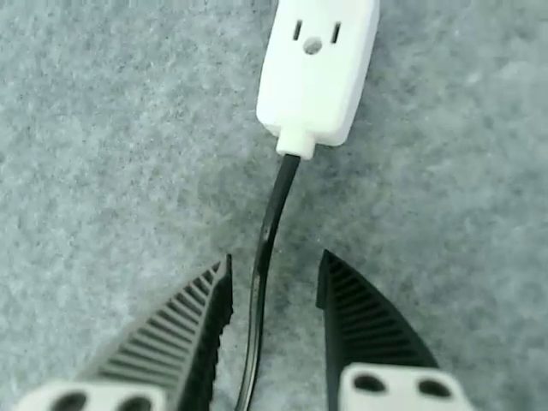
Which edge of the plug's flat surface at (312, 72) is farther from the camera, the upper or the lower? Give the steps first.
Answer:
Normal (right, down, forward): x=-0.29, y=-0.08, z=-0.95
Result: Upper.
